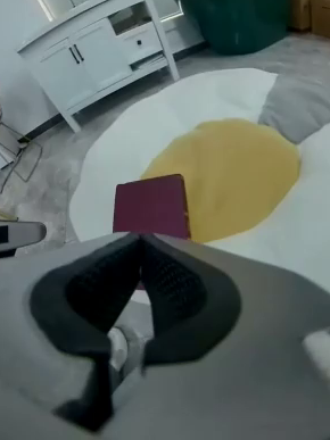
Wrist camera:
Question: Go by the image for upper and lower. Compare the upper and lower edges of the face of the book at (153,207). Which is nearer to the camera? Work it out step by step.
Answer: Normal (right, down, forward): (-0.28, -0.18, -0.94)
Result: The lower edge.

